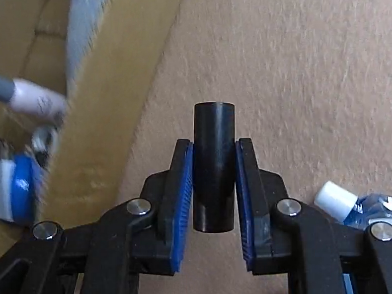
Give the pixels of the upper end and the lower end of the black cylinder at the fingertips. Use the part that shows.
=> x=217, y=101 and x=213, y=233
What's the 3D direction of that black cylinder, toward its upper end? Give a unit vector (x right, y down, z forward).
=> [0.03, -0.99, -0.10]
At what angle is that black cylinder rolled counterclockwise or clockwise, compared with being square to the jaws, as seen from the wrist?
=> CW by 2 degrees
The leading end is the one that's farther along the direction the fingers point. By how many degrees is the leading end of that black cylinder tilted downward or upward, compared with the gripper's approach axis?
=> Up by 66 degrees
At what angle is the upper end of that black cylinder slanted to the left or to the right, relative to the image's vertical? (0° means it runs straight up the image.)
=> Right by 2 degrees
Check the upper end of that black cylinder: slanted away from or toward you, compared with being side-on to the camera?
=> Toward
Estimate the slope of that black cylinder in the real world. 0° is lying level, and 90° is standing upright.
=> 10 degrees
